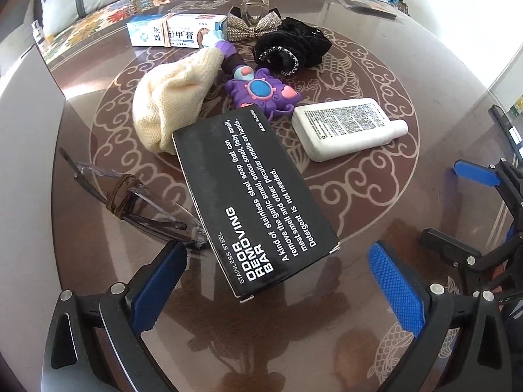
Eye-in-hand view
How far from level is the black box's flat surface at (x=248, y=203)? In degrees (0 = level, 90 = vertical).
0 degrees
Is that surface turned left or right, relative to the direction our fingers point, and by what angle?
8 degrees right
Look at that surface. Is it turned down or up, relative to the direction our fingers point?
Up
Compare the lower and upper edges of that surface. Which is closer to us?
Lower
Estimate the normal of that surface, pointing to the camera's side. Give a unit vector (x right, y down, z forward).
(0.06, -0.35, -0.94)
